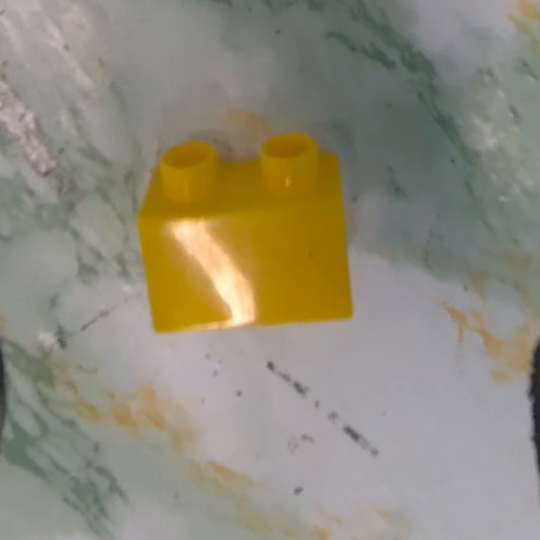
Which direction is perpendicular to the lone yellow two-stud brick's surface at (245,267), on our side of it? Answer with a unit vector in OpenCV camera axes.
(-0.01, 0.55, -0.83)
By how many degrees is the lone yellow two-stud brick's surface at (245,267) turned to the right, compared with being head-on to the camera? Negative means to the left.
-3
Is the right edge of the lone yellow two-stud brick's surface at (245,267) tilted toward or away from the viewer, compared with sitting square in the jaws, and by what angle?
Toward the viewer by 2 deg.
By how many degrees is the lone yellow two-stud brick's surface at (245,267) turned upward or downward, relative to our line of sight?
Downward by 33 deg.
